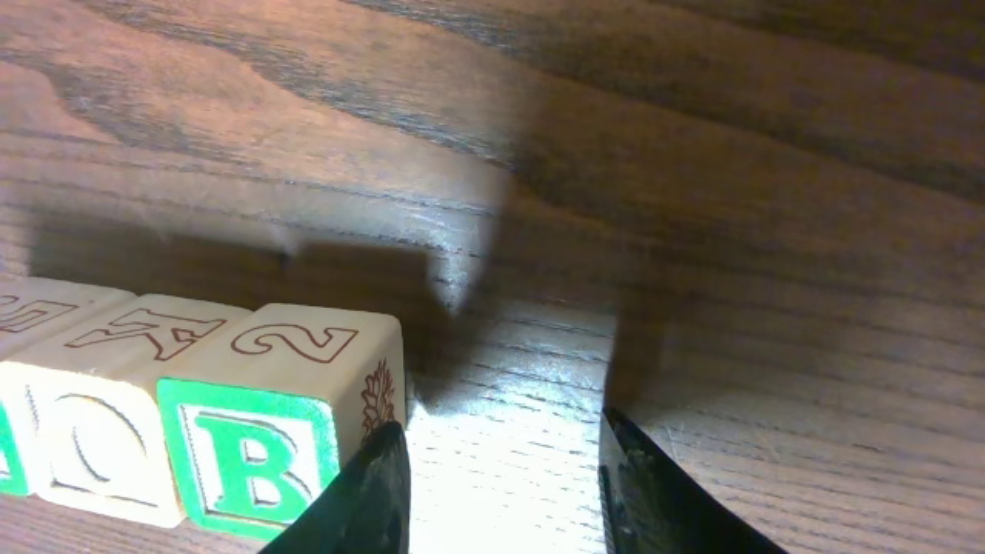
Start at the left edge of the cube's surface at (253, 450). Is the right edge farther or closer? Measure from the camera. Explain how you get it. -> Normal (right, down, forward): (-0.12, 0.32, -0.94)
Result: Closer.
